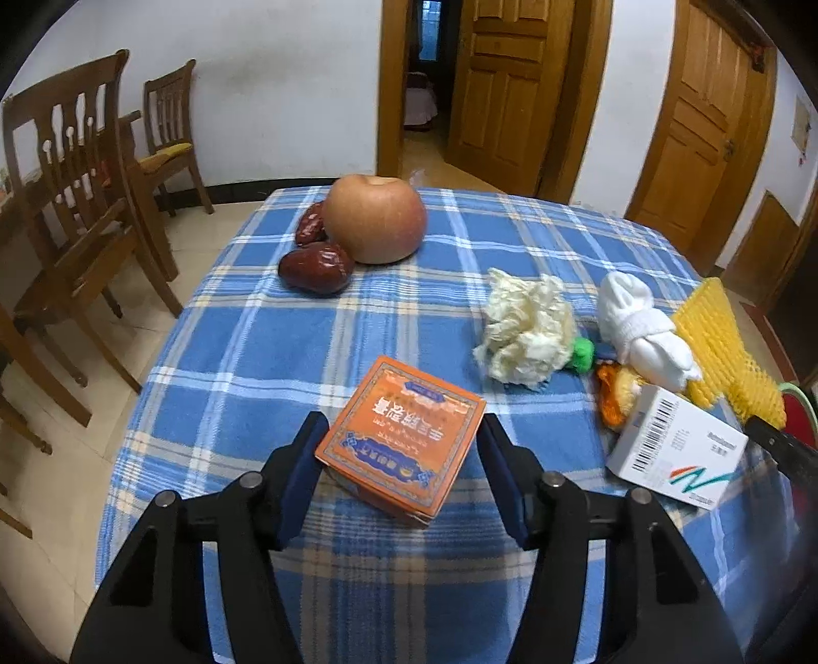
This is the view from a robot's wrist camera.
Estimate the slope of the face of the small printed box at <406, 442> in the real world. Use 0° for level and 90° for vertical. 2 degrees
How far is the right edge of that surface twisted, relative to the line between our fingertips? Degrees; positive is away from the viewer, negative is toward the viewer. 3
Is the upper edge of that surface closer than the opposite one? nope
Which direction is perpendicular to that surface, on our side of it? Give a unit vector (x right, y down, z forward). (0.07, -0.63, -0.77)
